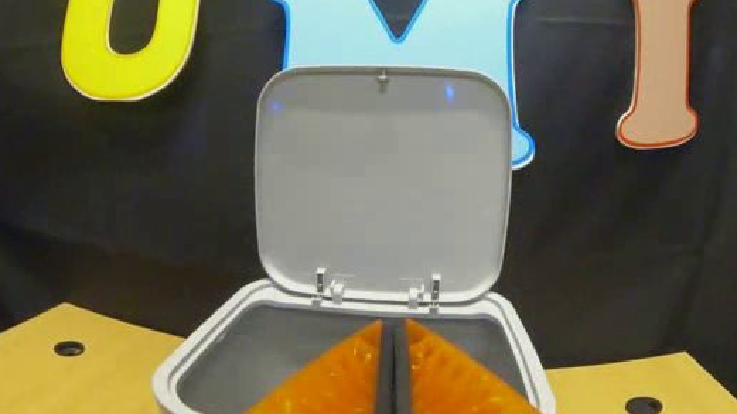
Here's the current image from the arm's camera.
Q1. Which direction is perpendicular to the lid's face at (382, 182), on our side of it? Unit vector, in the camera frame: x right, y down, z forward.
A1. x=-0.12, y=0.38, z=-0.92

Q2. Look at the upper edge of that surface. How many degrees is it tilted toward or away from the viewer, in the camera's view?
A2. 19 degrees toward.

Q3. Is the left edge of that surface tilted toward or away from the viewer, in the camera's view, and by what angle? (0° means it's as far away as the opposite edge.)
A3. 5 degrees away.

